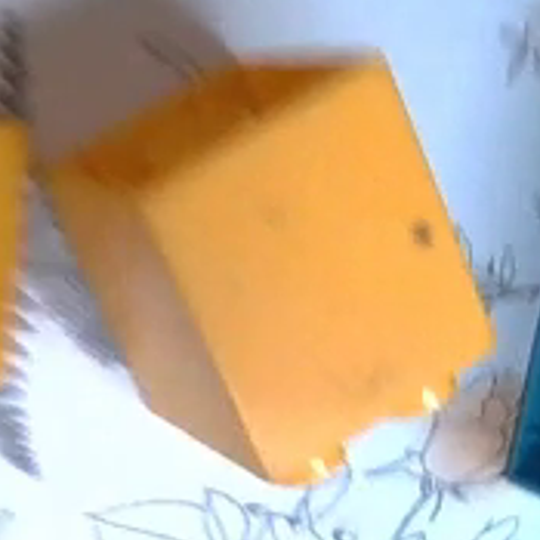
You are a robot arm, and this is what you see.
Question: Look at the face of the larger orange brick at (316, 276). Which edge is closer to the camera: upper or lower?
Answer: upper

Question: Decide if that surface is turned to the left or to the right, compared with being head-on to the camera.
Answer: right

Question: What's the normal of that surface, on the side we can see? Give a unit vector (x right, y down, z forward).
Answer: [0.50, 0.16, -0.85]

